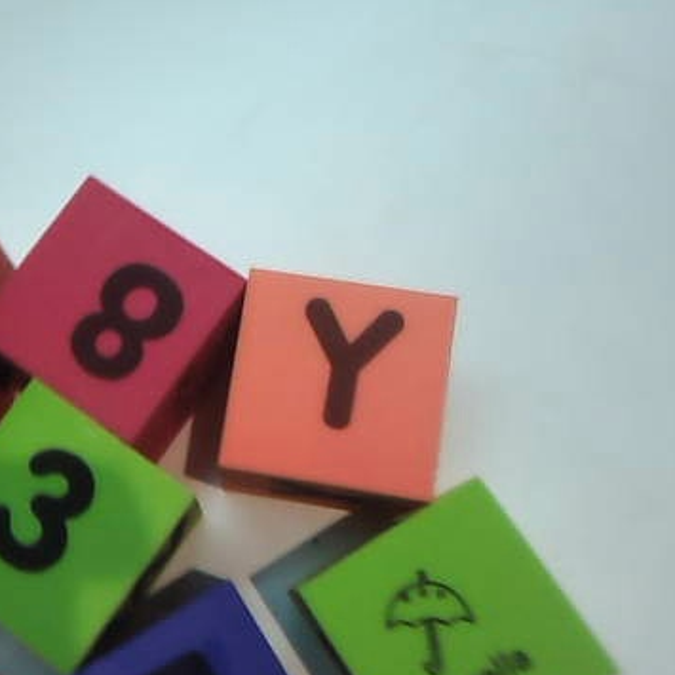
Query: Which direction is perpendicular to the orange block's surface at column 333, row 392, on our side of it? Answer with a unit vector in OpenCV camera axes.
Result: [0.12, -0.29, -0.95]
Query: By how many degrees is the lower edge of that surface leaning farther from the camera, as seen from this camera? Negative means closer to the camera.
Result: -13
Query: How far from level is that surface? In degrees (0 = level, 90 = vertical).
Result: 1°
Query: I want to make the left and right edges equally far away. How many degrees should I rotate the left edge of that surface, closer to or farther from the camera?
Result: turn it 7° farther from the camera
